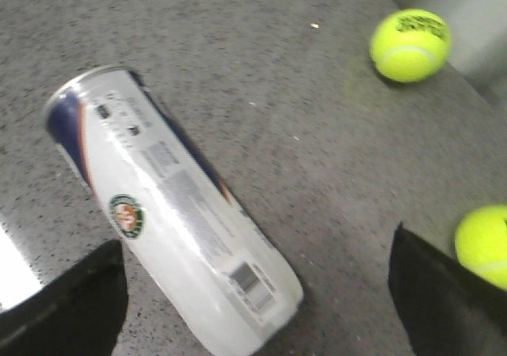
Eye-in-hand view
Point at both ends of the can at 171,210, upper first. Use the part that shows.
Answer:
70,80 and 269,339
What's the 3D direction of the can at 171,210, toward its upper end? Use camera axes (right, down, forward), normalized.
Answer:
(-0.63, -0.77, 0.10)
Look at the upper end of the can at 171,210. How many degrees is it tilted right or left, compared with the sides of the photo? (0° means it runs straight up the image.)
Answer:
38 degrees left
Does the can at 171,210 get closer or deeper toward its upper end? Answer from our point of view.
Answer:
deeper
